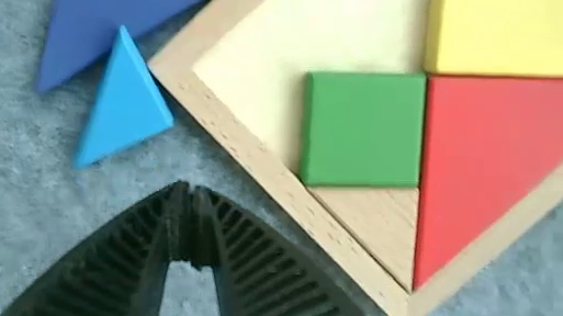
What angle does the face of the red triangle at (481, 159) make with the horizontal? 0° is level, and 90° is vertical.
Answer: 5°.
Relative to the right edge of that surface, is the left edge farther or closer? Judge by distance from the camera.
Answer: Closer.
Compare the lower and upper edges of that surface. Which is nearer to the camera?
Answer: Upper.
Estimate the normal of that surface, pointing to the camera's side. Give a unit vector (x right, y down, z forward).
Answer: (0.15, 0.22, -0.96)
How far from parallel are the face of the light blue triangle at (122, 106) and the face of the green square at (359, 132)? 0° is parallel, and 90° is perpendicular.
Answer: 1°.
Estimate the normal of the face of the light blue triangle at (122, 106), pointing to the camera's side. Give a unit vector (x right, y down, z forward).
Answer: (0.13, 0.20, -0.97)
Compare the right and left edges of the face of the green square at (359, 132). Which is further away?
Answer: Right.
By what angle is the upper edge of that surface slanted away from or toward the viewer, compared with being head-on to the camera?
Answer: 8° toward.
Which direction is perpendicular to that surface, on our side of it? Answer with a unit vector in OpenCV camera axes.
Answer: (0.14, 0.19, -0.97)
